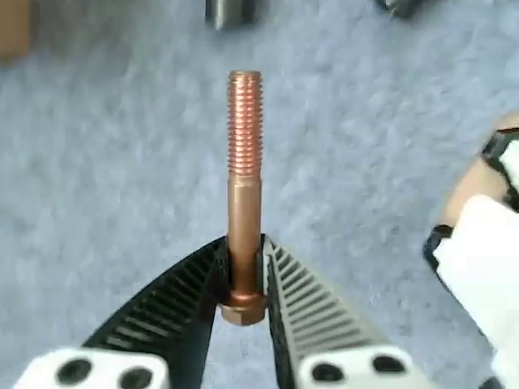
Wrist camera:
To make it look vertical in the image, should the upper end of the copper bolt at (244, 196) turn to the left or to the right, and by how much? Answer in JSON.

{"turn": "none", "degrees": 0}

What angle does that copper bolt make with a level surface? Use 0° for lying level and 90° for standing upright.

10 degrees

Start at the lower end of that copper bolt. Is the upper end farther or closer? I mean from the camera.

closer

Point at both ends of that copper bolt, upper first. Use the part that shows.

(245, 71) and (243, 324)

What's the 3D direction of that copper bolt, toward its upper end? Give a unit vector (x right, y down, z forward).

[0.02, -0.97, -0.25]

